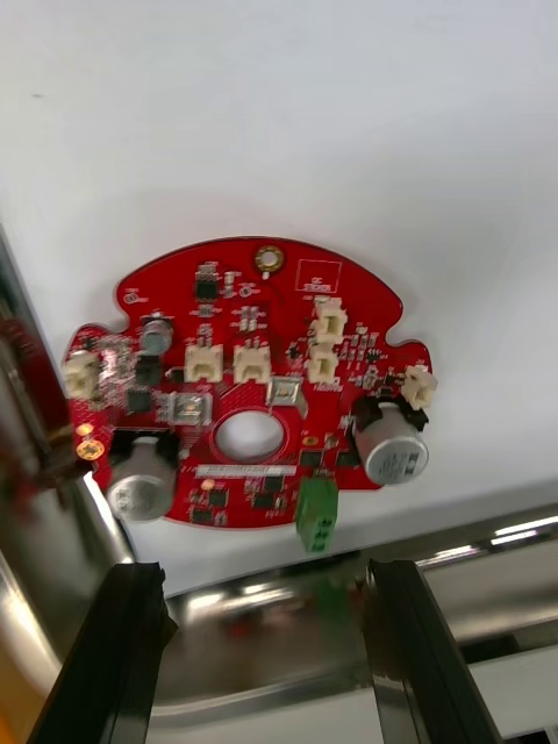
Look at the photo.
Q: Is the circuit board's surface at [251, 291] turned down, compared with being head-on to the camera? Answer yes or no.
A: Yes
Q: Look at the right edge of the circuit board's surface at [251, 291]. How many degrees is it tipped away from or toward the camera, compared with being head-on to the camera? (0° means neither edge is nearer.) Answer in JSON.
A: {"direction": "away", "degrees": 3}
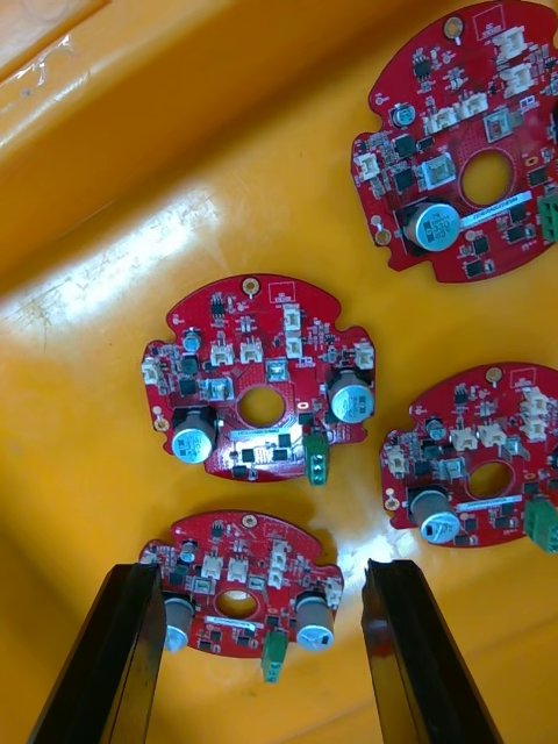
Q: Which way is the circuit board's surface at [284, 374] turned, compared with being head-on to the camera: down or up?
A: Down
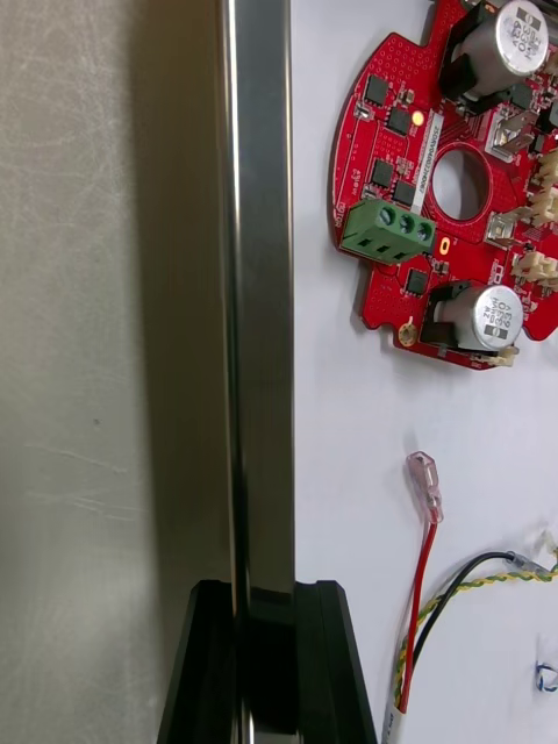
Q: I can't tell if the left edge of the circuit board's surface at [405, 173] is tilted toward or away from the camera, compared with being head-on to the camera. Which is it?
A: Toward
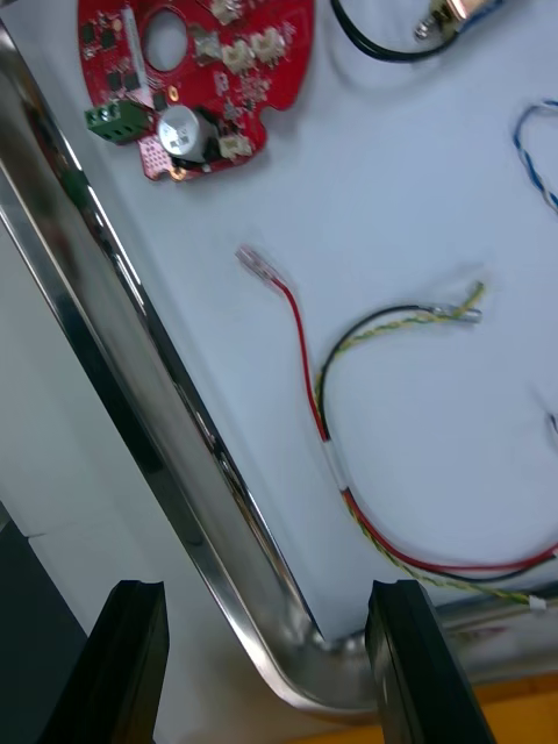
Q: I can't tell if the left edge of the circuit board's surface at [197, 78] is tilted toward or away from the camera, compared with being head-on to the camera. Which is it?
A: Away
